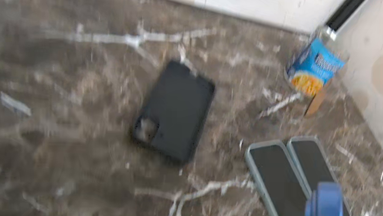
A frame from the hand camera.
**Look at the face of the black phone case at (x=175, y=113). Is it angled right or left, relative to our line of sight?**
Right.

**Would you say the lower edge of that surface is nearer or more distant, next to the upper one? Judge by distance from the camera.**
Nearer.

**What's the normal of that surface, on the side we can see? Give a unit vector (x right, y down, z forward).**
[0.42, -0.58, -0.70]

